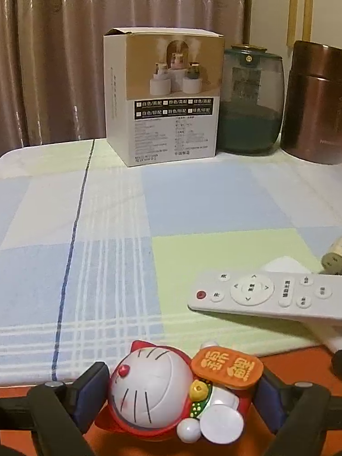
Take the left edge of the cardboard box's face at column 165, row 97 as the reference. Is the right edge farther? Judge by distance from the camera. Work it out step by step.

Normal (right, down, forward): x=0.36, y=0.50, z=-0.79
Result: yes

